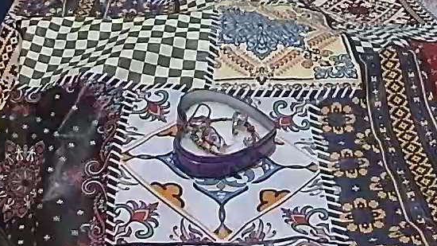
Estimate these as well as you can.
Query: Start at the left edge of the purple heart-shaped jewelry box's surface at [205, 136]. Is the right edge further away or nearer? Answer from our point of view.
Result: further away
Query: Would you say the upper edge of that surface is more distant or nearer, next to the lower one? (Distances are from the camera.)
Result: more distant
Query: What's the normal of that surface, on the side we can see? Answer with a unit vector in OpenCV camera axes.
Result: x=0.18, y=-0.59, z=-0.79
